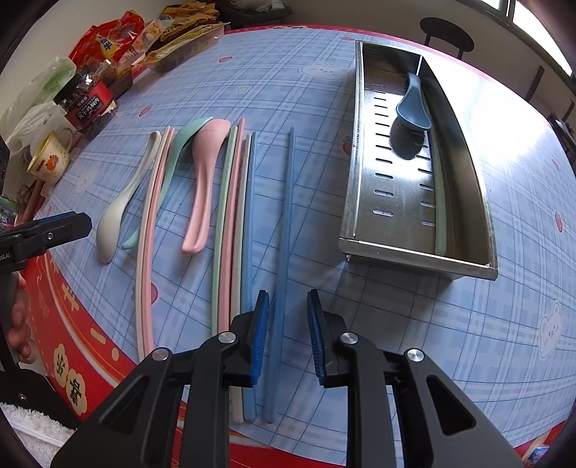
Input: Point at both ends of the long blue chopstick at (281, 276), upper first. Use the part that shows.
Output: (293, 127) and (270, 422)
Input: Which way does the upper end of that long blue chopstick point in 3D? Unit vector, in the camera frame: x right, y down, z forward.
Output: x=0.07, y=-0.94, z=0.34
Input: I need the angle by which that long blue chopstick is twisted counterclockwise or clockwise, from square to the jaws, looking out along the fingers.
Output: 5 degrees clockwise.
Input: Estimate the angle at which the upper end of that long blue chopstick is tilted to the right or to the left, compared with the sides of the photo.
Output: 5 degrees to the right.
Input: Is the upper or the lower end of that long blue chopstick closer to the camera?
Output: The lower end.
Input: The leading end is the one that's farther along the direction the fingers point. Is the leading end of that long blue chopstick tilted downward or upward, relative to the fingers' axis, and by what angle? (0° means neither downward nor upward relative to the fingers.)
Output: 57 degrees upward.
